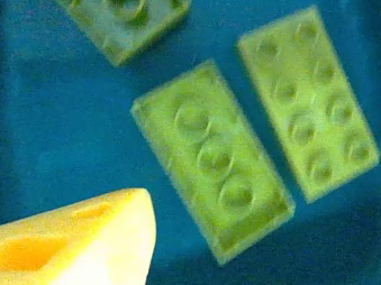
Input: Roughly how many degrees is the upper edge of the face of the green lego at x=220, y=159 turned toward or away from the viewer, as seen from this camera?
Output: 9° toward the viewer
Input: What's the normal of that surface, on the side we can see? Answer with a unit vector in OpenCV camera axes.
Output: [0.04, 0.12, -0.99]
